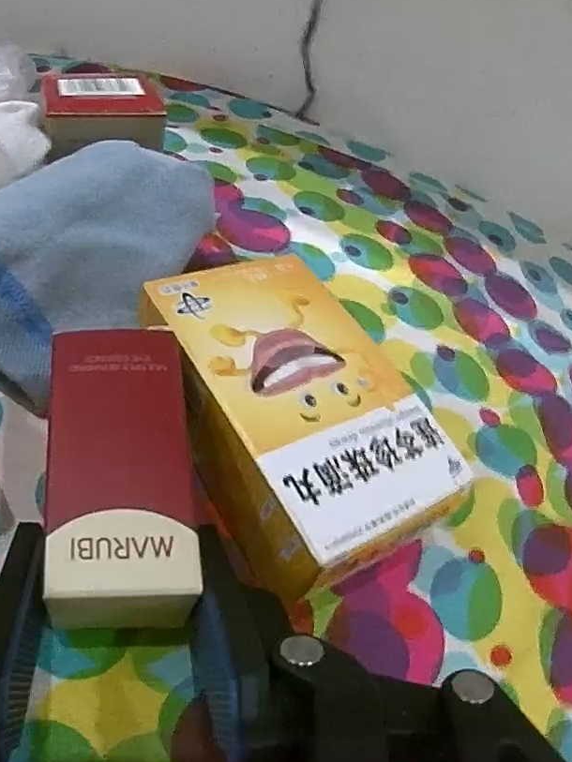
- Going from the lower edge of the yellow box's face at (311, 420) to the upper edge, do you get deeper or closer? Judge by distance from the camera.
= Deeper.
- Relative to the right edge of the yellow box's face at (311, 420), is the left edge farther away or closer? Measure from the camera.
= Closer.
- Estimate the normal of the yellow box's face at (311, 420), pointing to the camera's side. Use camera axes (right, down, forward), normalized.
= [0.27, -0.65, -0.71]
